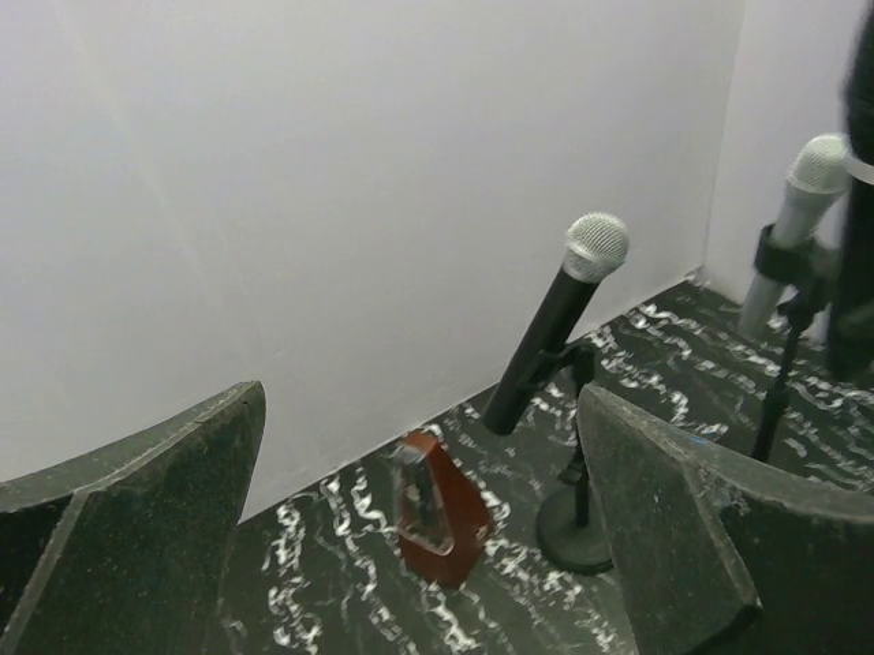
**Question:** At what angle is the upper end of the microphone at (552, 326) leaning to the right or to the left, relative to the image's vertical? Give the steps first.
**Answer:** Ends: upper (613, 216); lower (493, 432)
Result: right by 29°

